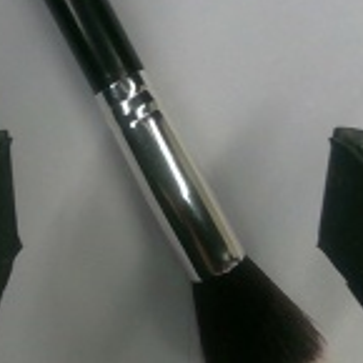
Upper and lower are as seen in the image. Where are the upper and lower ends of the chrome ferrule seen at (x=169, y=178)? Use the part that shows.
(x=116, y=83) and (x=221, y=274)
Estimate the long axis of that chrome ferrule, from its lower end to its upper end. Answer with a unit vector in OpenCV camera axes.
[-0.48, -0.87, -0.11]
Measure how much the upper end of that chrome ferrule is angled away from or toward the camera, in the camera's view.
6° toward.
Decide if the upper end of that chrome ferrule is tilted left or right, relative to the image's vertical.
Left.
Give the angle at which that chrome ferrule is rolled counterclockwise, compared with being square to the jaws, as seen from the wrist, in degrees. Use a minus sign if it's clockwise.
30
